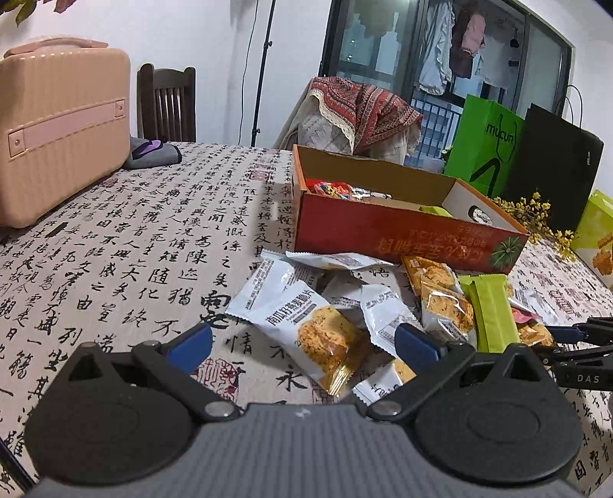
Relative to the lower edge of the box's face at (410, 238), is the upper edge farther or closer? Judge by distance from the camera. closer
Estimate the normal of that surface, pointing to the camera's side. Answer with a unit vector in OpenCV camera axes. [0.06, 0.58, -0.81]
